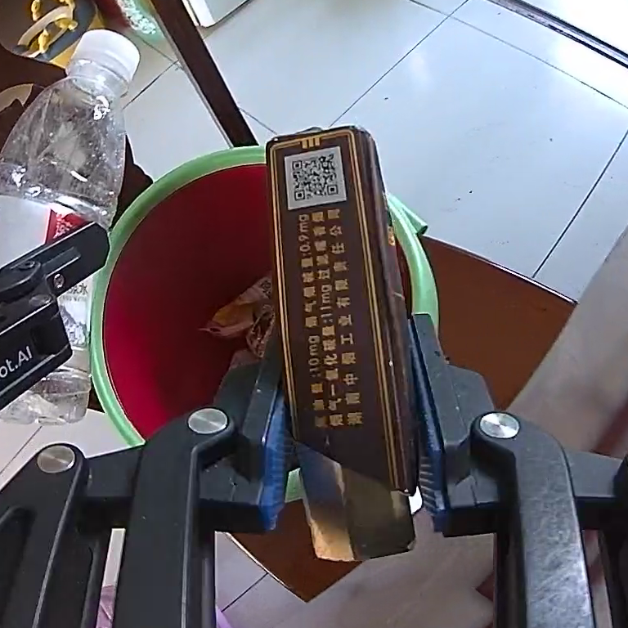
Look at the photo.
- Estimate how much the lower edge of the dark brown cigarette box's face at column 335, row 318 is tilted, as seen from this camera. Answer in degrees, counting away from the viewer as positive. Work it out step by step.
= Normal (right, down, forward): x=-0.21, y=-0.07, z=-0.97
Result: -3
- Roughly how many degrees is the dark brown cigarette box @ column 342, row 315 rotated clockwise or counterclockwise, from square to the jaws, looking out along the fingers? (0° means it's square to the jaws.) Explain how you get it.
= Ends: upper column 323, row 130; lower column 362, row 499
Axis, lower to upper (right, down, forward): x=-0.09, y=-0.99, z=0.10
Fingers: x=0.06, y=-0.47, z=0.88
Result: 7° counterclockwise
